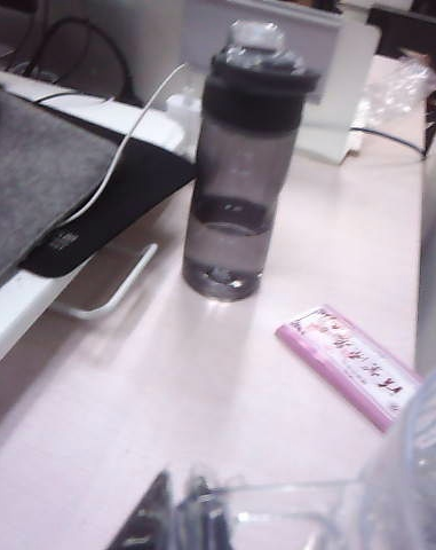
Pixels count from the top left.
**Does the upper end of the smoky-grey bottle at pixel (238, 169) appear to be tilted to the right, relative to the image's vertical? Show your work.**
Ends: upper (263, 22); lower (217, 299)
Result: yes

